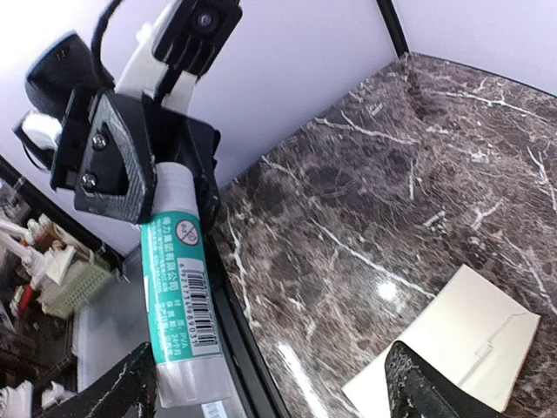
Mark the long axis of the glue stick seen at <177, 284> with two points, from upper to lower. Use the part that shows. <170, 162> and <195, 404>
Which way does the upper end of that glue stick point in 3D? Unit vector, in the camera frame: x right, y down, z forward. x=-0.22, y=-0.86, z=0.47
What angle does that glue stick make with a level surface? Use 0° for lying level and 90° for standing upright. 18 degrees.
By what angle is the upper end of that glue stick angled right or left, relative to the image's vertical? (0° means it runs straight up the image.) Left by 6 degrees.
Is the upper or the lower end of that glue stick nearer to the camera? The lower end.
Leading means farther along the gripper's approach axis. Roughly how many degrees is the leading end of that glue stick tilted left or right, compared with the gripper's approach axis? Left by 14 degrees.
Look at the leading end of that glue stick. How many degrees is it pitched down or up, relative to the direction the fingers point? Up by 36 degrees.
